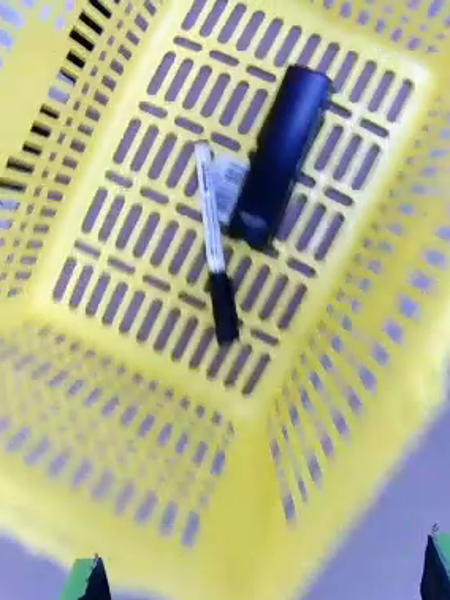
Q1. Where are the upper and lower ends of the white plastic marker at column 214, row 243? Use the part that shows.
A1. column 200, row 143 and column 229, row 343

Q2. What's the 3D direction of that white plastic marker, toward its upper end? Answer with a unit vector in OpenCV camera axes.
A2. [-0.14, -0.99, 0.00]

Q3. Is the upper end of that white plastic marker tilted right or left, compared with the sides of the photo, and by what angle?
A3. Left by 8°.

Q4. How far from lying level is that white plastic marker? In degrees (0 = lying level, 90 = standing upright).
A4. 6°.

